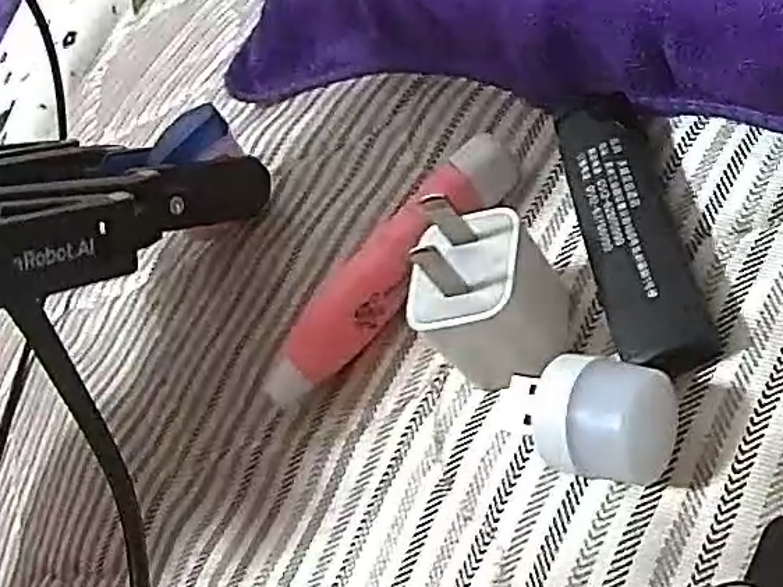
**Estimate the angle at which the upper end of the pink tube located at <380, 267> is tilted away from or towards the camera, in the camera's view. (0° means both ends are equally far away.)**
3 degrees towards

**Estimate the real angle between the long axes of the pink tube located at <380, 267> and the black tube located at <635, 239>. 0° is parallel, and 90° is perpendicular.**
60 degrees

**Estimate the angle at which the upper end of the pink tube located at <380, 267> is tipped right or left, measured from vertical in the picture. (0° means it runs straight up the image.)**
38 degrees right

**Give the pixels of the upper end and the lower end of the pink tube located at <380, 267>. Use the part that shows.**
<493, 132> and <279, 409>

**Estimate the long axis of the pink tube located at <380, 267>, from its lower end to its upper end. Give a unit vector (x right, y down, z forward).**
(0.65, -0.76, -0.07)

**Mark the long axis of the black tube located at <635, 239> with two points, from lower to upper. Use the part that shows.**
<682, 379> and <595, 97>

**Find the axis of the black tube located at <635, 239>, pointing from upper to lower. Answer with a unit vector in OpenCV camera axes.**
(0.05, 0.77, -0.64)

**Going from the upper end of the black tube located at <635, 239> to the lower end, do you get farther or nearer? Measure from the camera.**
nearer

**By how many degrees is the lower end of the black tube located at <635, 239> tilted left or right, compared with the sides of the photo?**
17 degrees right

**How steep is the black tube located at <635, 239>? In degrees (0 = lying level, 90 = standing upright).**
2 degrees

